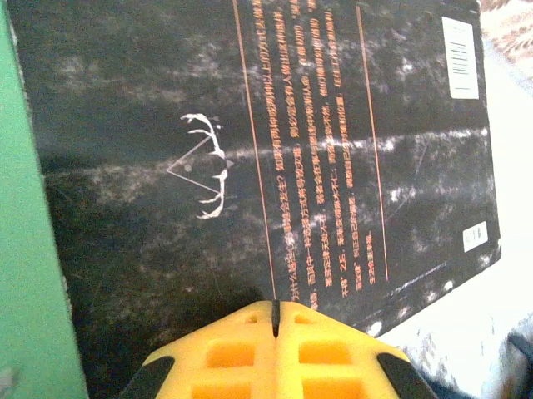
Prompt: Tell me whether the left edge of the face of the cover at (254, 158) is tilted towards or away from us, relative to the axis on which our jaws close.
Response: Towards

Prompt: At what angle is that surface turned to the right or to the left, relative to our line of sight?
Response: 31 deg right

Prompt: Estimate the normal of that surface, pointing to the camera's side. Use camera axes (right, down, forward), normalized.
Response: (0.54, 0.00, -0.84)

